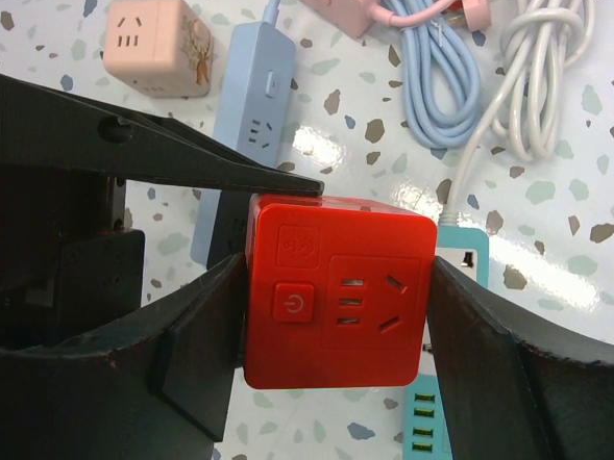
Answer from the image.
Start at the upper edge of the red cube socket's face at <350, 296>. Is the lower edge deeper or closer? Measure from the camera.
deeper
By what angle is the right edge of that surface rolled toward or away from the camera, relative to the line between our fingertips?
away from the camera by 12 degrees
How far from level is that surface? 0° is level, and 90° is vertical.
23 degrees
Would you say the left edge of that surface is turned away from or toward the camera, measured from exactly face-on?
toward the camera
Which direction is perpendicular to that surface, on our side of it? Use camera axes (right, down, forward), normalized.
x=0.13, y=0.12, z=-0.98
